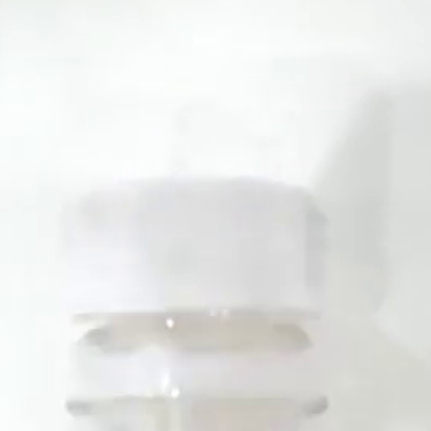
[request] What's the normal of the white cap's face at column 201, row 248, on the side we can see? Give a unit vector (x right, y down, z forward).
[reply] [-0.21, -0.24, -0.95]
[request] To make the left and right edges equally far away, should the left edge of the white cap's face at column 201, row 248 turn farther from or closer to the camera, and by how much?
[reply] turn it closer to the camera by 14 degrees
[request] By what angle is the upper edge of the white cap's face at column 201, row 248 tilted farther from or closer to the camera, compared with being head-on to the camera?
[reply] farther from the camera by 13 degrees
